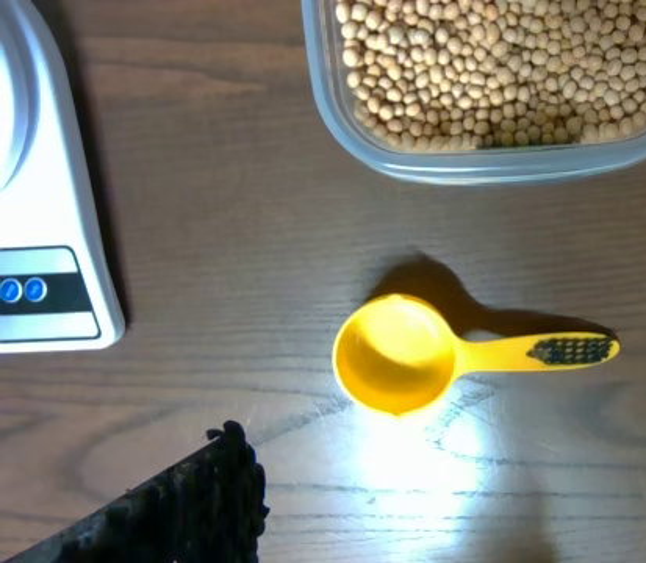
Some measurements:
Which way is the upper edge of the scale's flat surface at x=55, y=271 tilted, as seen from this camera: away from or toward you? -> Toward me.
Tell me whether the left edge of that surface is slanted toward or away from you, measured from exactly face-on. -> Away from me.
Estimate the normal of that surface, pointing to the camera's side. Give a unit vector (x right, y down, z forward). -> (-0.33, 0.29, -0.90)
